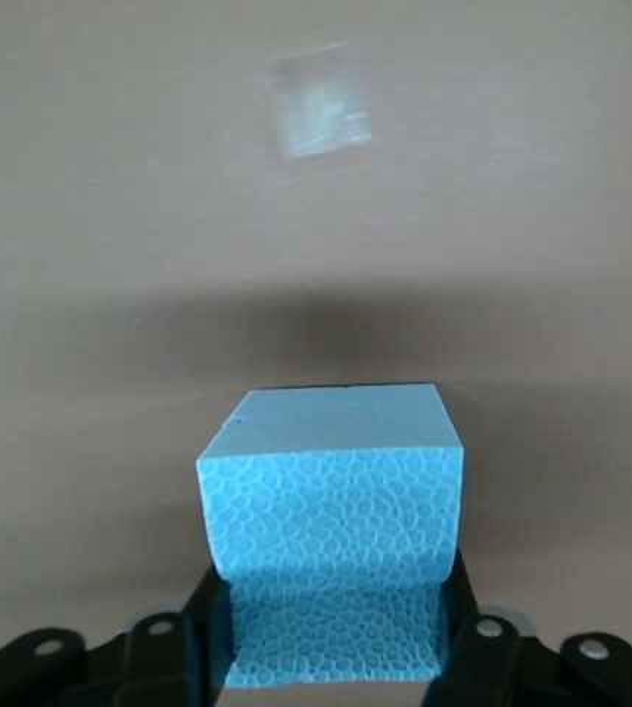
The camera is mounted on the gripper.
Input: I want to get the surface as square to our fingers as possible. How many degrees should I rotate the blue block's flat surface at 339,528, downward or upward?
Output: Turn it up by 12 degrees.
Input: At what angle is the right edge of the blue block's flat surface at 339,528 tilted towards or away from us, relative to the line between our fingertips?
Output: Away by 2 degrees.
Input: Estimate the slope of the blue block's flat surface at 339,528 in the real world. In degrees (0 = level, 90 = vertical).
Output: 5 degrees.
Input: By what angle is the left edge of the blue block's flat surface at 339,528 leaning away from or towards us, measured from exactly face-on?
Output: Away by 2 degrees.
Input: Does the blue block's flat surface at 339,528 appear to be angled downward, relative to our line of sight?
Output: Yes.
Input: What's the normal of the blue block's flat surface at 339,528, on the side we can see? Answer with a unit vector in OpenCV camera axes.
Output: x=-0.07, y=0.28, z=-0.96
